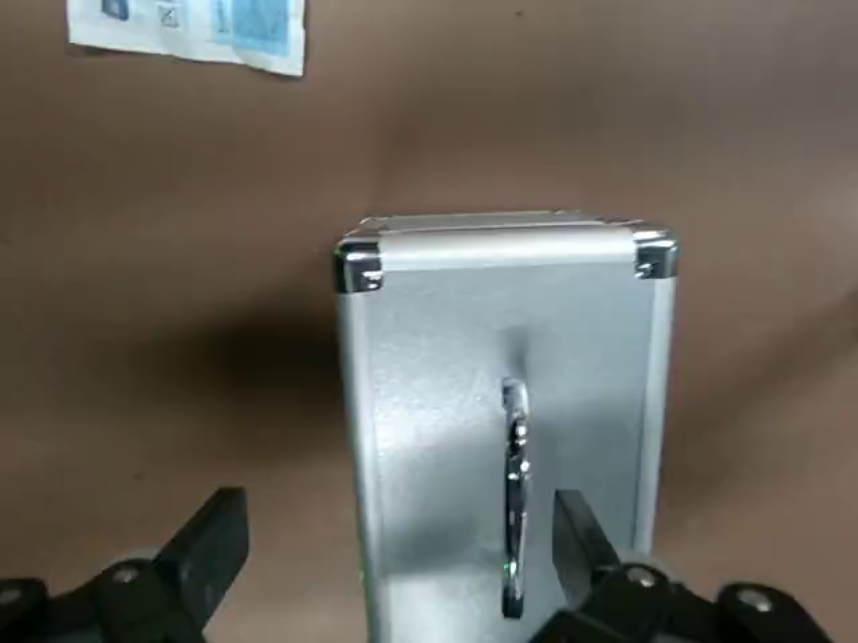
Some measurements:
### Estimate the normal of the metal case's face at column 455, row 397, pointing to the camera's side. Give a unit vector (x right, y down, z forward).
(0.05, 0.27, -0.96)

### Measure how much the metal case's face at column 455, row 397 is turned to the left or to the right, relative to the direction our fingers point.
Right by 4°.

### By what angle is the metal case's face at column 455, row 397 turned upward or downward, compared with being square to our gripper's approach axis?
Down by 9°.

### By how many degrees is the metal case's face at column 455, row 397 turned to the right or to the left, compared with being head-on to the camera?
Right by 6°.

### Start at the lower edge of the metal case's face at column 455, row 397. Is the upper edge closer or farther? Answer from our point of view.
Closer.

